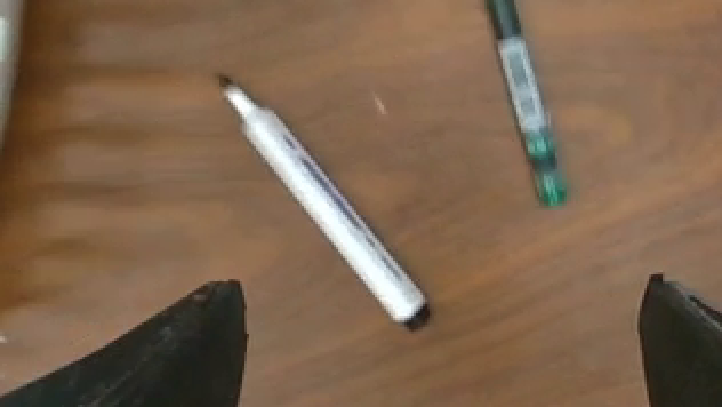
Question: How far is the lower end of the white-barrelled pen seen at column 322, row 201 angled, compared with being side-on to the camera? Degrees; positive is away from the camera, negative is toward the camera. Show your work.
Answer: Ends: lower column 422, row 325; upper column 220, row 74
Axis, upper to lower (right, down, forward): (0.62, 0.78, 0.04)
Result: 1

